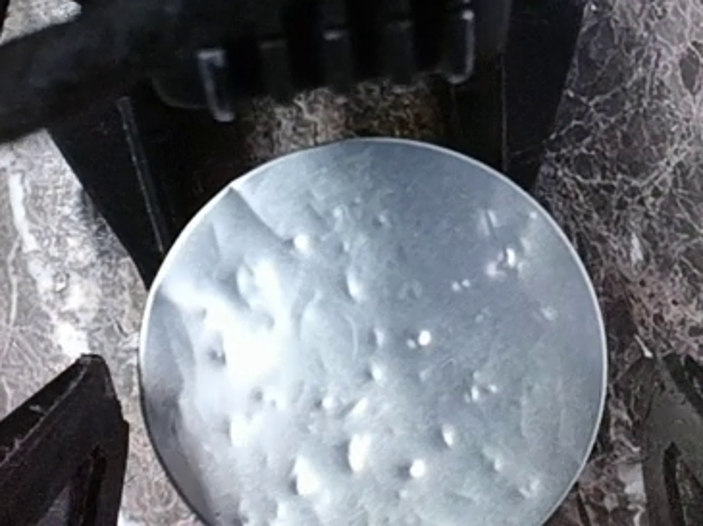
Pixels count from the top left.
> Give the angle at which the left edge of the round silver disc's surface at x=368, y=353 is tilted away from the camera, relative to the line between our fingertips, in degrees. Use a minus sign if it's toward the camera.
-5
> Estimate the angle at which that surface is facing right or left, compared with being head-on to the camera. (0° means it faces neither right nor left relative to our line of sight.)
right by 4 deg
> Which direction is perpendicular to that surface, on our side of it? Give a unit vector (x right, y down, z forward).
(0.04, -0.15, -0.99)
